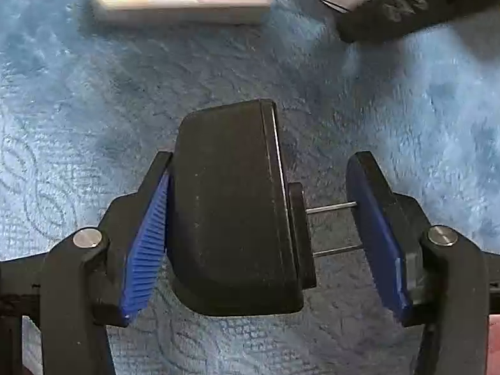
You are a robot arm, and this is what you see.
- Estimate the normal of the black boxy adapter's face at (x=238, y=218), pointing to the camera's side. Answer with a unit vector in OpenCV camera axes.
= x=-0.06, y=-0.18, z=-0.98
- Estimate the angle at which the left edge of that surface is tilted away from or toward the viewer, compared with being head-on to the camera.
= Away by 5 deg.
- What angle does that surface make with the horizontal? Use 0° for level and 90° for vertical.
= 12 deg.
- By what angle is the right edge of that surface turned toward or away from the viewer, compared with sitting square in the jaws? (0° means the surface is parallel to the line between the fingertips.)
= Toward by 3 deg.
